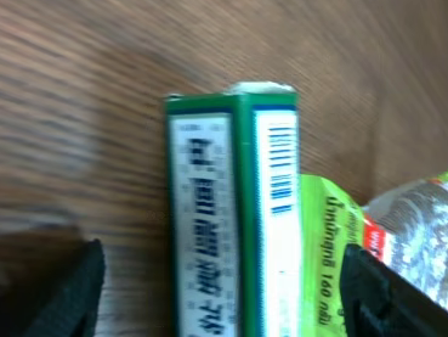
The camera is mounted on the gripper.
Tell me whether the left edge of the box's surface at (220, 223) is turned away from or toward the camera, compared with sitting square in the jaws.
away
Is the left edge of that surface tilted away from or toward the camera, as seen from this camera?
away
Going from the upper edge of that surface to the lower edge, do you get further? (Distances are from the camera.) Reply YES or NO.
YES
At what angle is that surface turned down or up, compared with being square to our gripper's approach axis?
up by 20 degrees
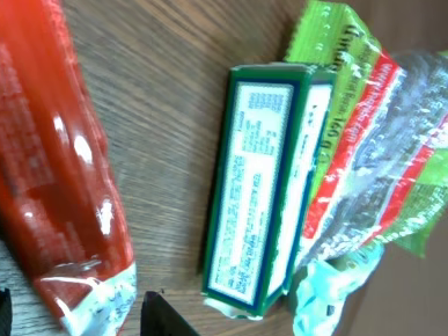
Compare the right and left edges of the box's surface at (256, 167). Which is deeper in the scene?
left
